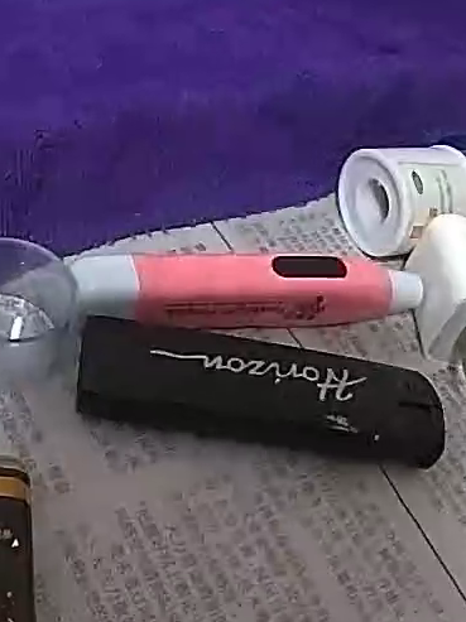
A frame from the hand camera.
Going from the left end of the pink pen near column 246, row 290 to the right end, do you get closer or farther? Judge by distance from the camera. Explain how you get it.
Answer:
Ends: right column 421, row 296; left column 70, row 291
Axis, left to right (right, down, forward): [0.91, -0.01, 0.41]
Result: farther
